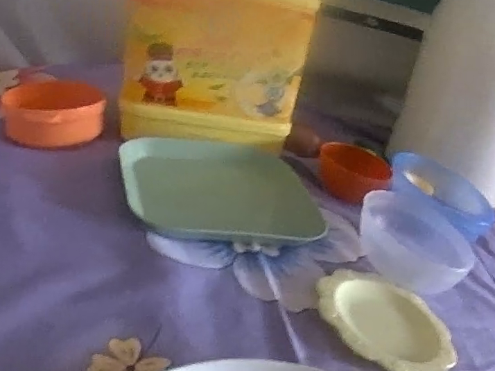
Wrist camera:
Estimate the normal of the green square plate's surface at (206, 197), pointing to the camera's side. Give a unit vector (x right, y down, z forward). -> x=0.21, y=-0.86, z=-0.46
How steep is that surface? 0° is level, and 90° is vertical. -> 1 degree
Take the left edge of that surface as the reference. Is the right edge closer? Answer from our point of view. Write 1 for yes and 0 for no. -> 0
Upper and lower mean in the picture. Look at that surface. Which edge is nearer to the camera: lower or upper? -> the lower edge
